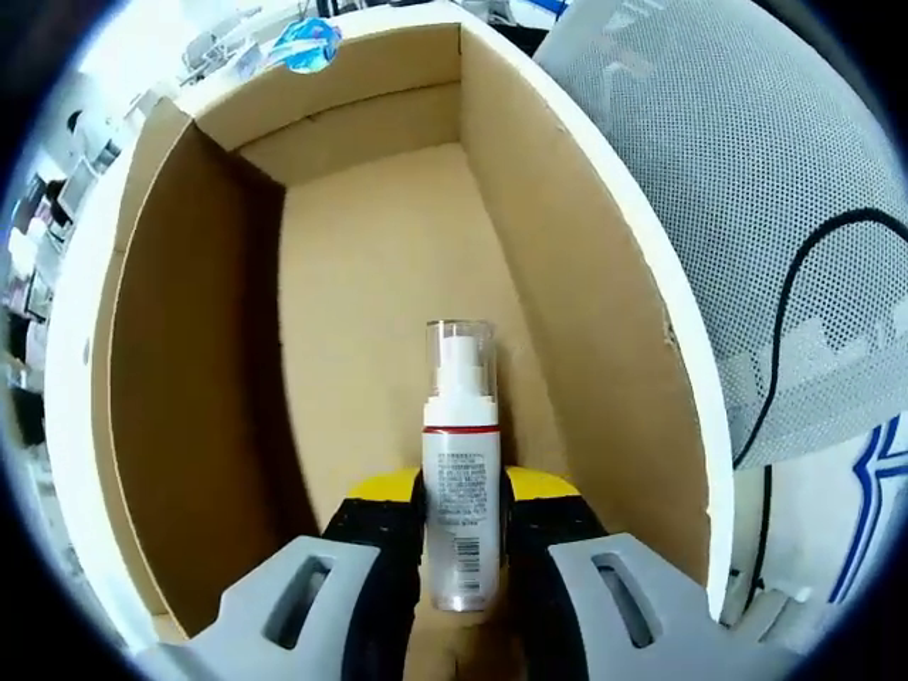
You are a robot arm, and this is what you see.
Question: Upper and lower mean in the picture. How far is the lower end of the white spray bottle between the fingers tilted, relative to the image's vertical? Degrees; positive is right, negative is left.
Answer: 0

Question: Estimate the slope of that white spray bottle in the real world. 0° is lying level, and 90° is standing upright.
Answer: 6 degrees.

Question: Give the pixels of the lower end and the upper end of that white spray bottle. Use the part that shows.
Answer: column 465, row 612 and column 463, row 321

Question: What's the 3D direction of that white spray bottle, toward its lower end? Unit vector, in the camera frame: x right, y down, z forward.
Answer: (-0.01, 0.94, -0.34)

